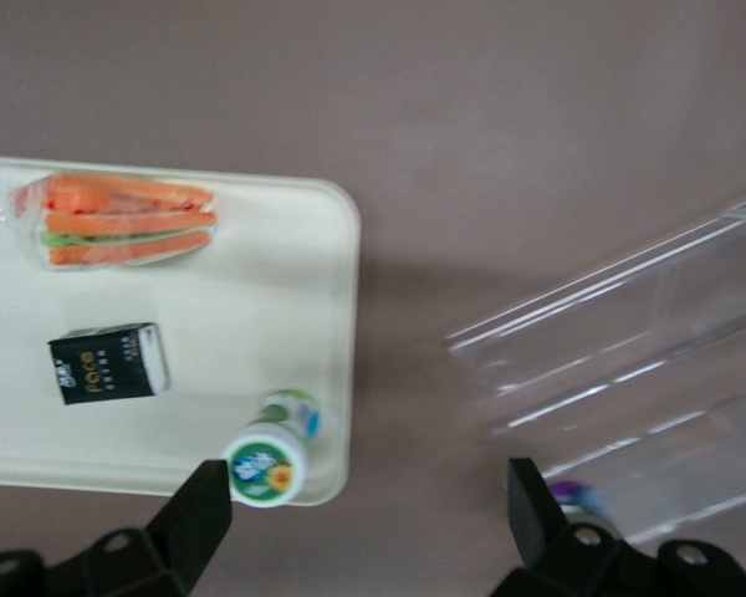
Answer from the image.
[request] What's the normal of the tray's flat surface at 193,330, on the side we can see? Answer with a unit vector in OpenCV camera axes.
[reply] x=-0.07, y=0.20, z=-0.98
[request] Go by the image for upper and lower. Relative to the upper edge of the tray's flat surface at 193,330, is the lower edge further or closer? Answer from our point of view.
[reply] Further.
